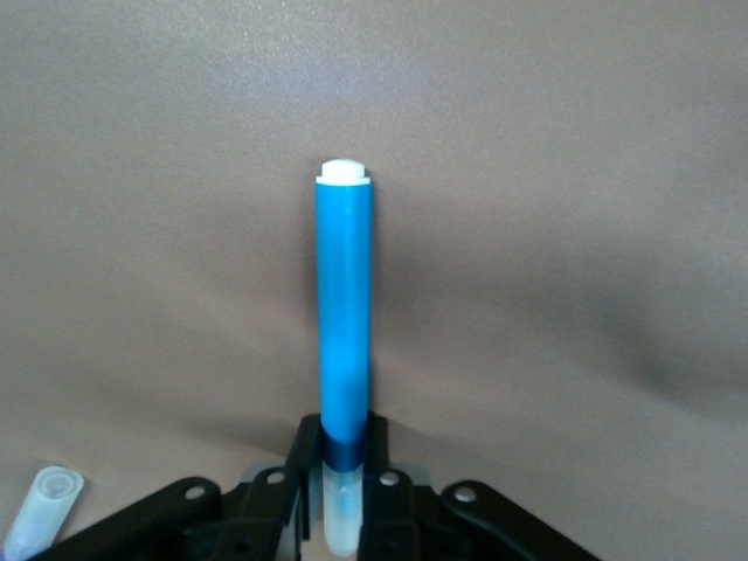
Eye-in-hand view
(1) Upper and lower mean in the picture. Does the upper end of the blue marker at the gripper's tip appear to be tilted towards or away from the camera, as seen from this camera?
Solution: Towards
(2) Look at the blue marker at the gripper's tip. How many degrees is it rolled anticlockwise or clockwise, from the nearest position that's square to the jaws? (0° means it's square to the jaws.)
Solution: Clockwise by 2°
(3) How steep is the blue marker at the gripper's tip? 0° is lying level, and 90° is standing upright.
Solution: 3°
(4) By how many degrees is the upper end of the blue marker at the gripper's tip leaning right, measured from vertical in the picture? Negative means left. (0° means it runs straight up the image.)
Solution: 0
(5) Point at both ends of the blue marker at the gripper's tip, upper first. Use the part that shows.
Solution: (345, 160) and (343, 555)
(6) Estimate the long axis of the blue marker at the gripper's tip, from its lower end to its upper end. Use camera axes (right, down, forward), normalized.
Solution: x=0.03, y=-0.95, z=-0.30
